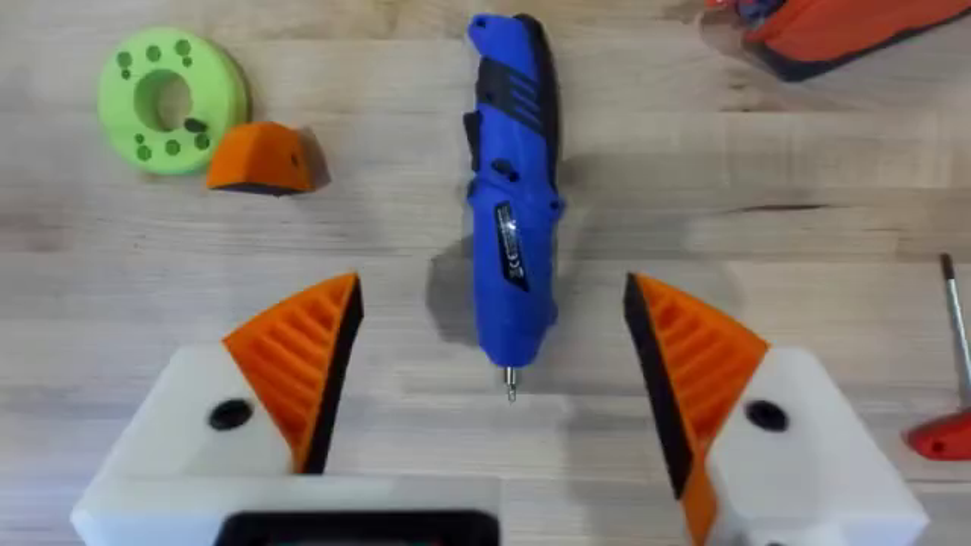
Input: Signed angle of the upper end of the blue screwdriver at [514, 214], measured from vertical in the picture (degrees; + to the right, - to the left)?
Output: 0
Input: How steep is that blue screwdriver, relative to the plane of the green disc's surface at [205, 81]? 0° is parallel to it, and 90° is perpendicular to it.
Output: 3 degrees.
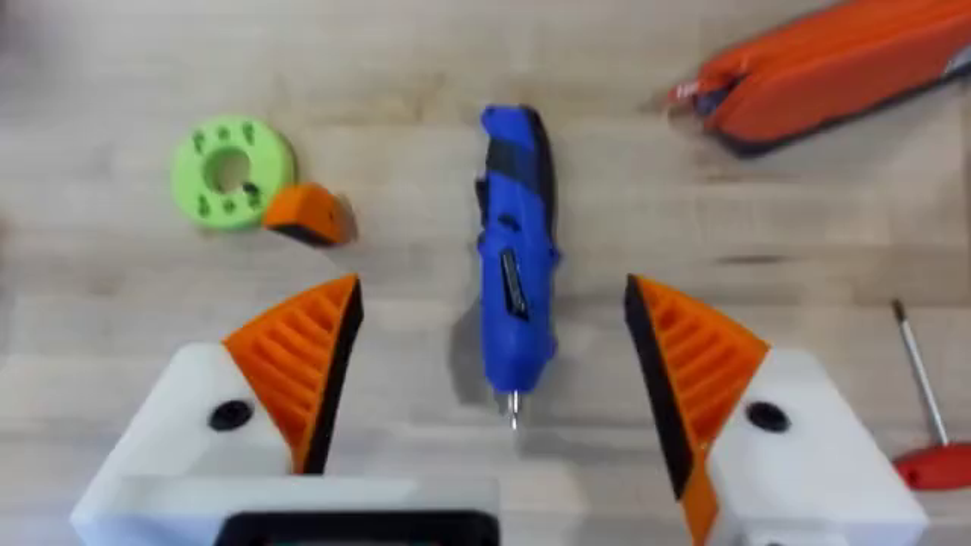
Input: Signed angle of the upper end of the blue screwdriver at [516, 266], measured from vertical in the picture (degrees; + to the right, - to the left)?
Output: 2
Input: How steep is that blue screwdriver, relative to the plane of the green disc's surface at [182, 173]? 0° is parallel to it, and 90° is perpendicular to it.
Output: 2 degrees.
